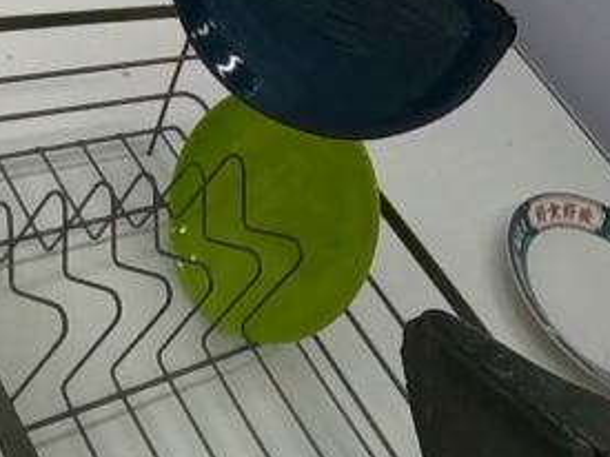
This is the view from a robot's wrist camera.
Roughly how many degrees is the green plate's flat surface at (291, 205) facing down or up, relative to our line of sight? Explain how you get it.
Normal (right, down, forward): (-0.53, -0.02, -0.85)
Result: Up by 3°
